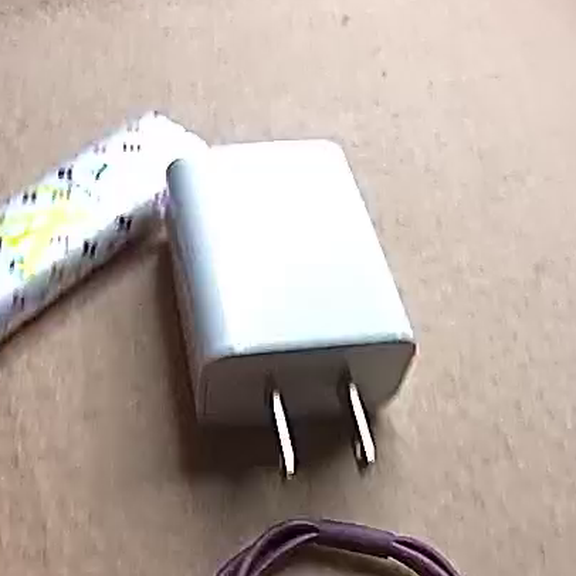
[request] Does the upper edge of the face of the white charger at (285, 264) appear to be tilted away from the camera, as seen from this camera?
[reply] yes
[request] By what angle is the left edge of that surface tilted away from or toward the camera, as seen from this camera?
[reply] toward by 9°
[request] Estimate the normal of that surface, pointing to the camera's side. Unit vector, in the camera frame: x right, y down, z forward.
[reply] [0.12, -0.63, -0.76]
